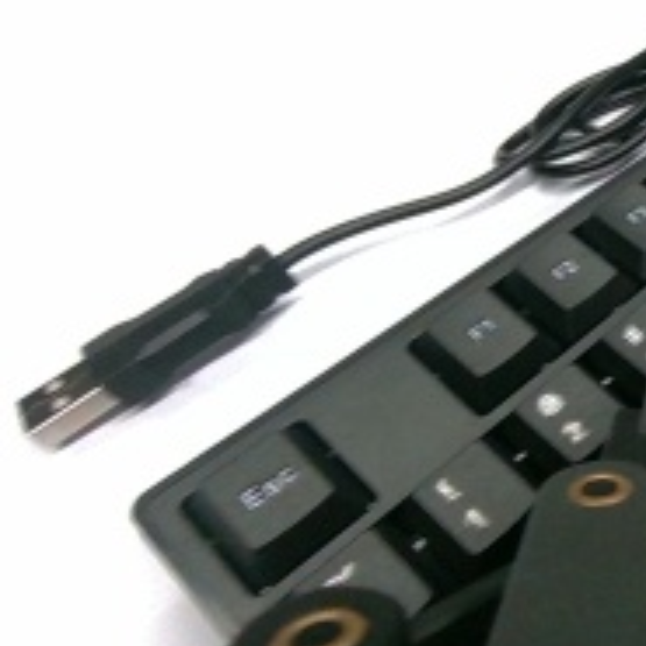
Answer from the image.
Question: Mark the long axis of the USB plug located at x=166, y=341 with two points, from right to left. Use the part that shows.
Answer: x=278, y=261 and x=31, y=435

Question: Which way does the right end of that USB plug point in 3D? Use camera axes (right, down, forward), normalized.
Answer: (0.75, -0.66, 0.09)

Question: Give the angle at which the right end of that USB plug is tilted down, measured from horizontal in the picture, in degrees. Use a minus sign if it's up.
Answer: -35

